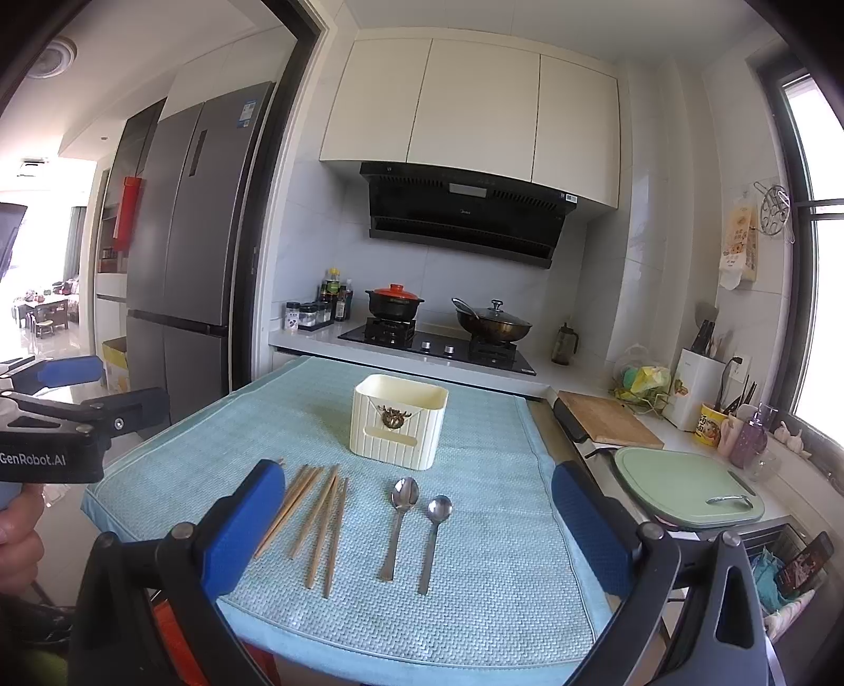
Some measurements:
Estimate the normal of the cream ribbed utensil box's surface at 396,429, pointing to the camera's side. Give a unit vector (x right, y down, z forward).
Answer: x=-0.17, y=0.19, z=-0.97
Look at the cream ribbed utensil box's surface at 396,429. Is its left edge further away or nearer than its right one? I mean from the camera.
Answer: further away
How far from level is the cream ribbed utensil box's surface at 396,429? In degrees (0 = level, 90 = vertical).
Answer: 89°
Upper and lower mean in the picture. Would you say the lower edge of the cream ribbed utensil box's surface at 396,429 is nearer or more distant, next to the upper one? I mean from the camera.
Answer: more distant
